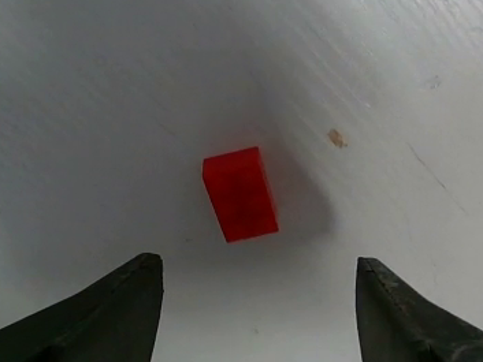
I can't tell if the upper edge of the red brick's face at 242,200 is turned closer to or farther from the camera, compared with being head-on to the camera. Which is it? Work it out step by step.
Normal (right, down, forward): x=0.04, y=0.48, z=-0.88
Result: closer
